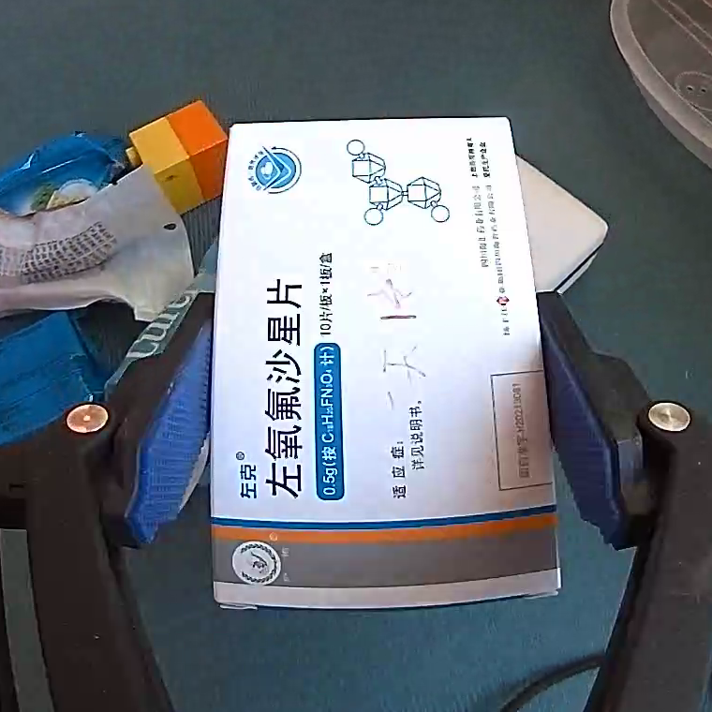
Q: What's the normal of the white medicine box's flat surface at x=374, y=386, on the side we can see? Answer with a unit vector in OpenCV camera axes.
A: (-0.03, -0.19, -0.98)
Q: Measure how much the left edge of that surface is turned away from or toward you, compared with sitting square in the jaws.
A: 0°
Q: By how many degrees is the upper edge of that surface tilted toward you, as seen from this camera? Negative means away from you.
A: -8
